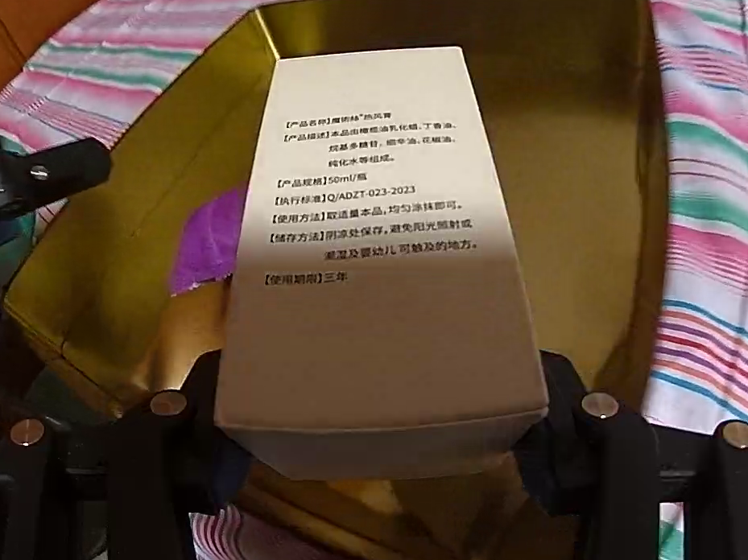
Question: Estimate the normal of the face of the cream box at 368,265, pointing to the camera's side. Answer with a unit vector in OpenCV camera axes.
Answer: x=-0.09, y=-0.45, z=-0.89

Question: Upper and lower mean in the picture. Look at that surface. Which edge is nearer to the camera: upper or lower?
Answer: the lower edge

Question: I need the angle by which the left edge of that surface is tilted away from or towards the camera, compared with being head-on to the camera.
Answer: away from the camera by 6 deg

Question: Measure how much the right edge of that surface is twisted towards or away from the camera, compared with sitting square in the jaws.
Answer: towards the camera by 5 deg

